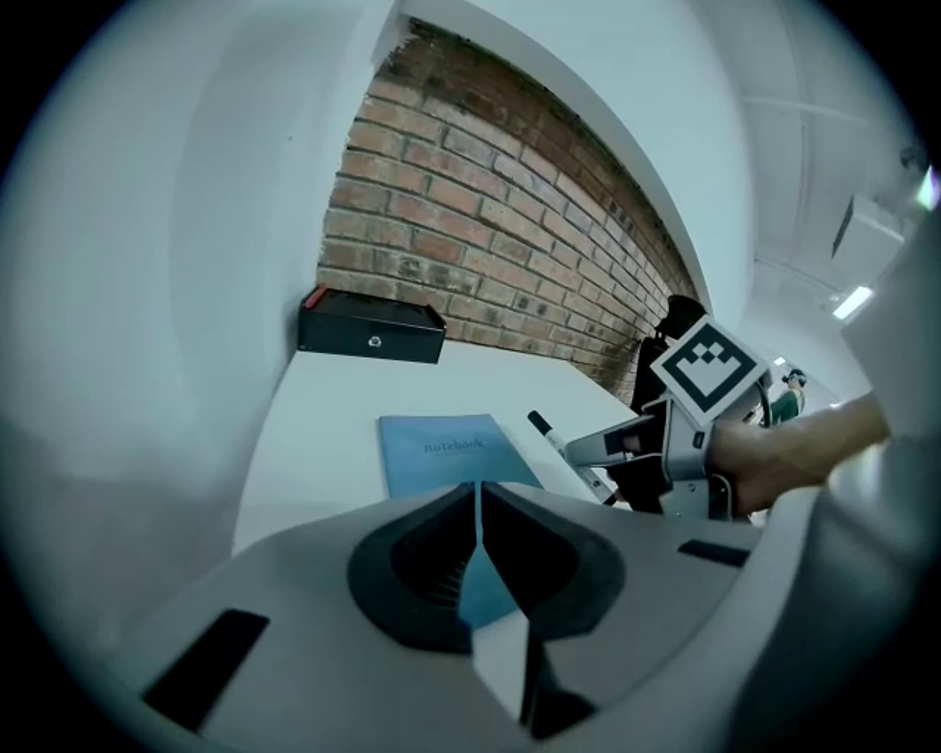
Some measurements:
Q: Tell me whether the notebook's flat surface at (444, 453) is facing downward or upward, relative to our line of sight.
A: up
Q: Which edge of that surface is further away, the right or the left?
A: right
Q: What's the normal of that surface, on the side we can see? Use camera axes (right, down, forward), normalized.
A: x=0.31, y=-0.85, z=-0.44
